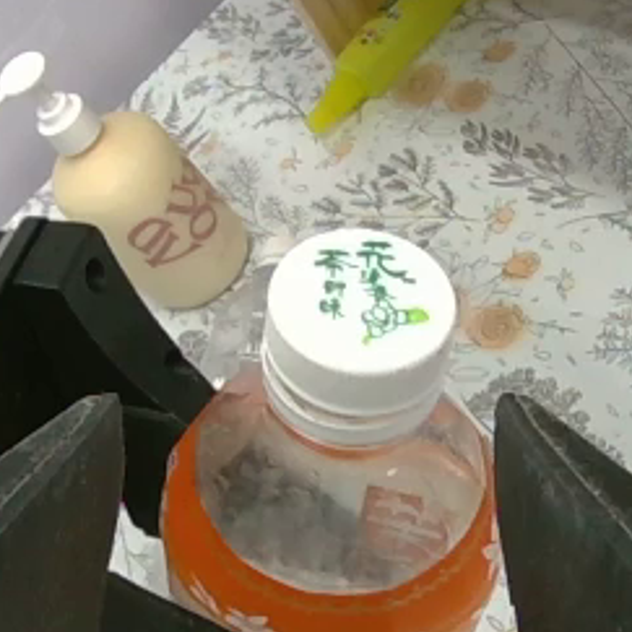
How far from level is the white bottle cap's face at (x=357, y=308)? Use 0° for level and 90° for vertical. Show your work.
Normal (right, down, forward): (0.05, -0.55, -0.83)
Up: (-0.44, -0.51, -0.73)
Result: 29°
